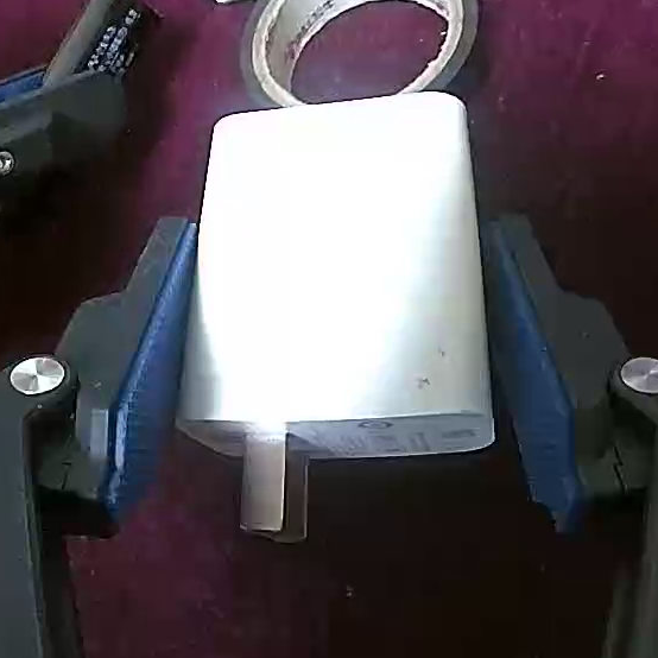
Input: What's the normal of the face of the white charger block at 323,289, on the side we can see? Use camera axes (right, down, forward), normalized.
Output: x=-0.17, y=-0.28, z=-0.95
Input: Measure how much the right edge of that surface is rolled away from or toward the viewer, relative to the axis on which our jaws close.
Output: toward by 10°
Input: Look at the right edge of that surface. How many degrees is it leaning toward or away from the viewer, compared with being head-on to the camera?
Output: toward by 11°
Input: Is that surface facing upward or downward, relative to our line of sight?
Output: up
